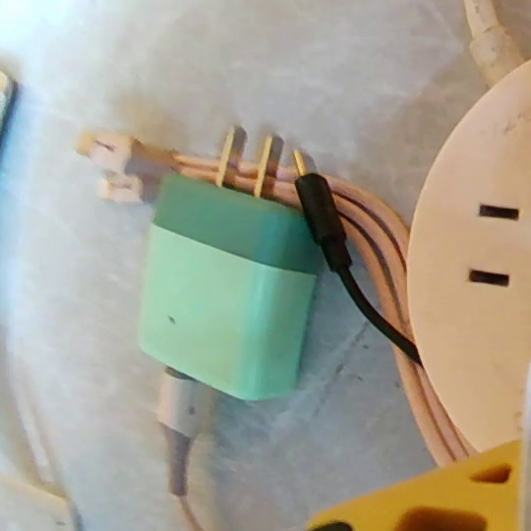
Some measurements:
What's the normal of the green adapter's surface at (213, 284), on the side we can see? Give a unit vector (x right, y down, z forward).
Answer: (-0.49, -0.06, -0.87)
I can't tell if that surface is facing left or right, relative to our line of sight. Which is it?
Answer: left
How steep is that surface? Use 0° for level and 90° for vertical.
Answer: 2 deg
